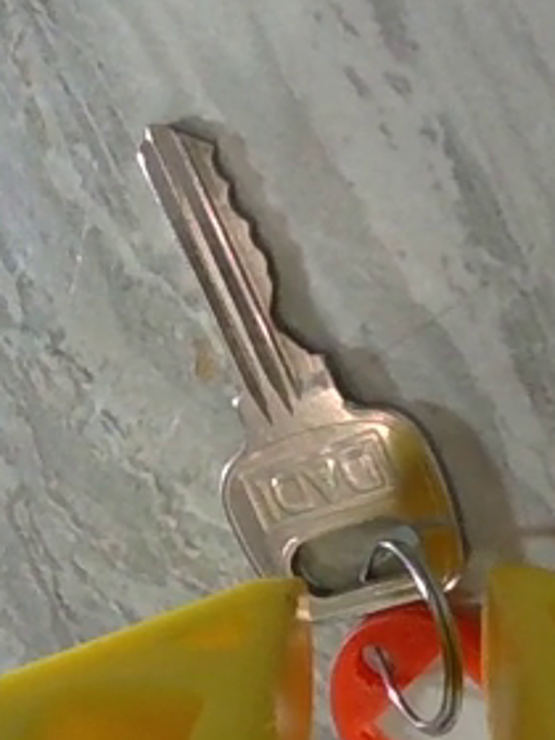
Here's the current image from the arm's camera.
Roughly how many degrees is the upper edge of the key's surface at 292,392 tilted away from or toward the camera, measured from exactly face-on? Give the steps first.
Normal (right, down, forward): [-0.51, 0.28, -0.81]
Result: Toward the camera by 20°
